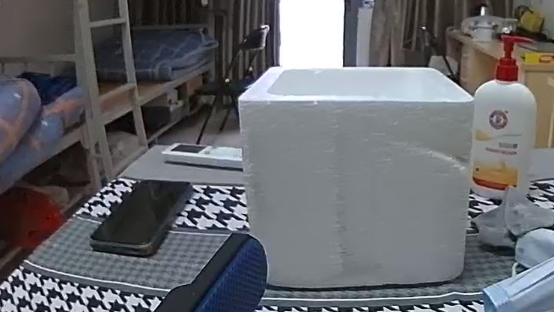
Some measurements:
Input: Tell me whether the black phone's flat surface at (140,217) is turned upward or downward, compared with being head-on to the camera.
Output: Up.
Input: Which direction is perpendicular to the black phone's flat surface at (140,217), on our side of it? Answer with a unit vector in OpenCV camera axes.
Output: x=-0.04, y=-0.95, z=-0.32
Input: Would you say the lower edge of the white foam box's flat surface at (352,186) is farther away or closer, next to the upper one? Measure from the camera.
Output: Farther away.
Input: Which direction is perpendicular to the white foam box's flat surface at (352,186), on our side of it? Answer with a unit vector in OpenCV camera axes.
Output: x=-0.13, y=0.33, z=-0.94
